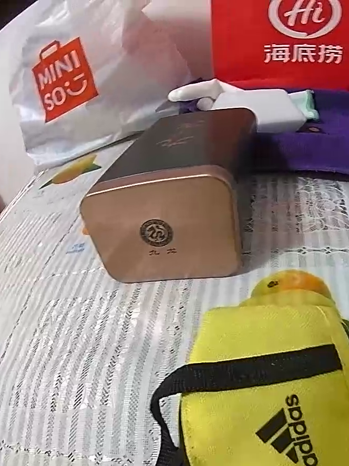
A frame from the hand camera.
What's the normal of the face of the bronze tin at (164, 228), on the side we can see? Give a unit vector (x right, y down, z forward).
x=-0.22, y=0.57, z=-0.79
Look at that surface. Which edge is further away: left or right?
the left edge
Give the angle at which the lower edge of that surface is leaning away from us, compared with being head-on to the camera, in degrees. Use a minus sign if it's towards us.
35
